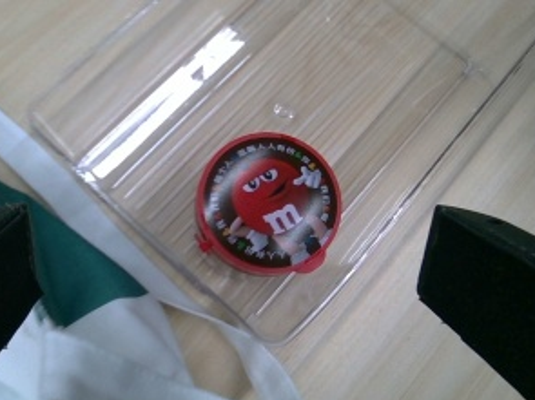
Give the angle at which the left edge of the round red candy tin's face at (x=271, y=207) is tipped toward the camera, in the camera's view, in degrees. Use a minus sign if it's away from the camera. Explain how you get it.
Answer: Normal (right, down, forward): x=0.14, y=-0.35, z=-0.93
Result: 9
